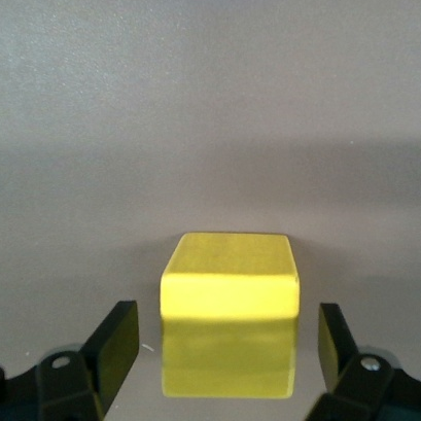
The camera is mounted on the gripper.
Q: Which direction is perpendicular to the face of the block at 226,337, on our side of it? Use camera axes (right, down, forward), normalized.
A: [-0.09, 0.22, -0.97]
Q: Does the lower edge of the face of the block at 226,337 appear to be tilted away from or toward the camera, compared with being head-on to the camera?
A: Away
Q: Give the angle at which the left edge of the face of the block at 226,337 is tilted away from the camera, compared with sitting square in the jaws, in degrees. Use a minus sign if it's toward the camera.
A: -1
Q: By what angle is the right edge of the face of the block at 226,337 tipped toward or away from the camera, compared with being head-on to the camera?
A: 3 deg toward
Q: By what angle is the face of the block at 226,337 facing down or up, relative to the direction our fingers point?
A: 1 deg down
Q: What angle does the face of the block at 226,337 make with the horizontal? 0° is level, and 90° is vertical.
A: 3 deg
